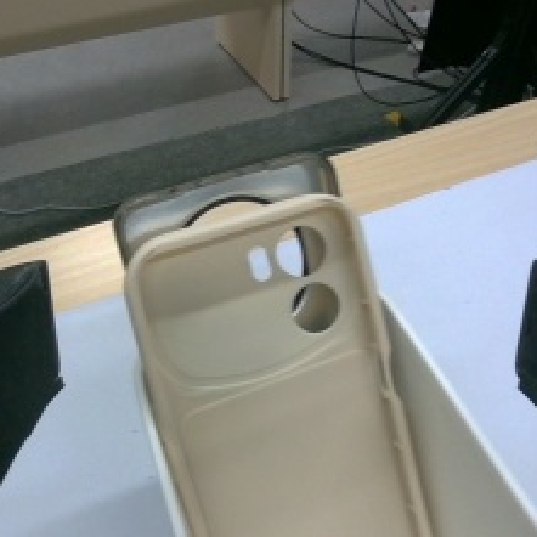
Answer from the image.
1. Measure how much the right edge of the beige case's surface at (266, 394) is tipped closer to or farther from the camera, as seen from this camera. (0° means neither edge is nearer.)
farther by 16°
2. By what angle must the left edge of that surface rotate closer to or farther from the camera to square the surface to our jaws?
turn it farther from the camera by 13°
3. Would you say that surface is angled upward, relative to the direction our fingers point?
yes
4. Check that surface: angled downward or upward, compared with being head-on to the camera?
down
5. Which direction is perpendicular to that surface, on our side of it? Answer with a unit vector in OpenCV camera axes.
(0.27, 0.11, -0.96)
